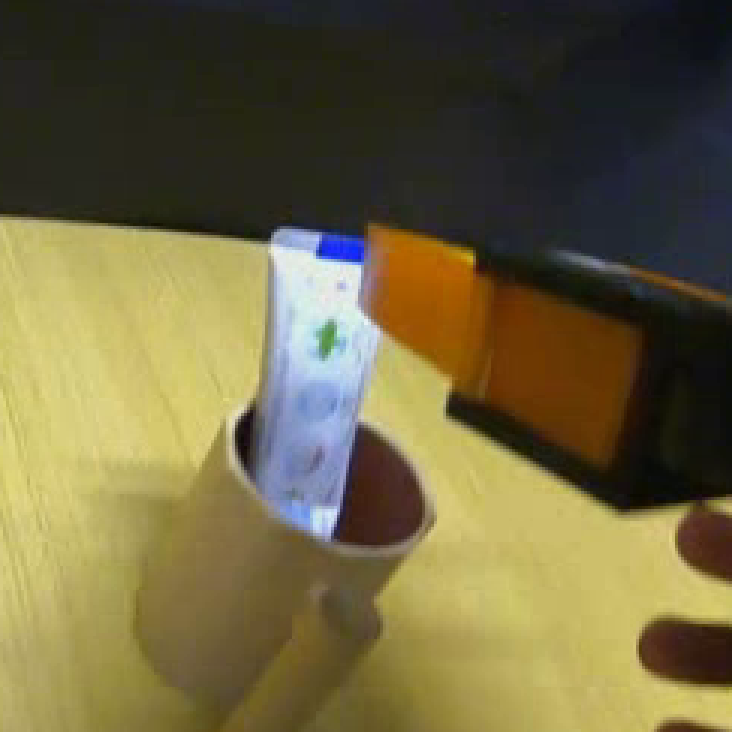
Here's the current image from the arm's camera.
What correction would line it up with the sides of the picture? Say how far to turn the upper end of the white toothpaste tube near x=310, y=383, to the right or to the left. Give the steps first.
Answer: Ends: upper x=321, y=231; lower x=290, y=534
Result: turn it 6 deg left
